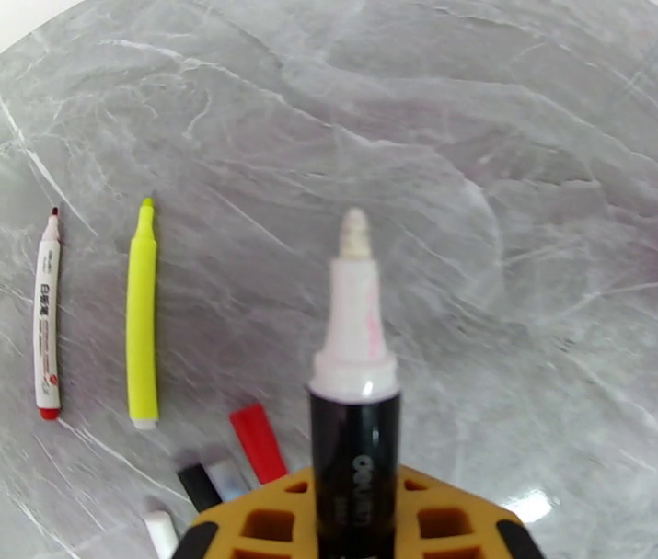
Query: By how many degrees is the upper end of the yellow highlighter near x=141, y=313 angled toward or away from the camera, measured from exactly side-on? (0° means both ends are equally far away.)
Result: away by 10 degrees
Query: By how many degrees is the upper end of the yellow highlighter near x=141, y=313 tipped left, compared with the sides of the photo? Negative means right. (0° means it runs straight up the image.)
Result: -1
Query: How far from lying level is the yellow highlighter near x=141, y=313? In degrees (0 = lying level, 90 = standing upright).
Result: 2 degrees
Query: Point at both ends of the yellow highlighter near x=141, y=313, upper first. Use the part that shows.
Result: x=149, y=197 and x=146, y=428
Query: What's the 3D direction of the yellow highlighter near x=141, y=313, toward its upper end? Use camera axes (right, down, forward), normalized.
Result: x=-0.07, y=-0.97, z=0.24
